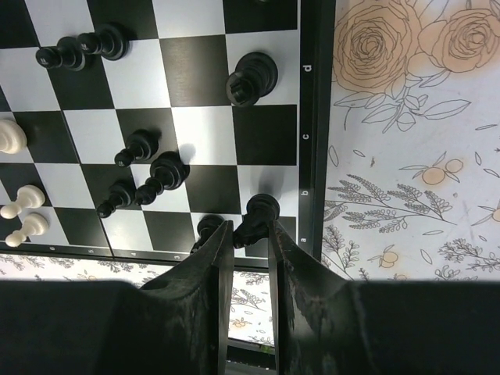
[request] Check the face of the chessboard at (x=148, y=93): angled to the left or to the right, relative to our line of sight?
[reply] To the left
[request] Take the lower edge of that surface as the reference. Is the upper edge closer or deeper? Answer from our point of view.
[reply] Closer
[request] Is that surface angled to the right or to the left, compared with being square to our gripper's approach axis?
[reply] To the left
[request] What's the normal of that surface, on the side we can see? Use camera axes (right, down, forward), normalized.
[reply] x=-0.17, y=0.47, z=-0.87
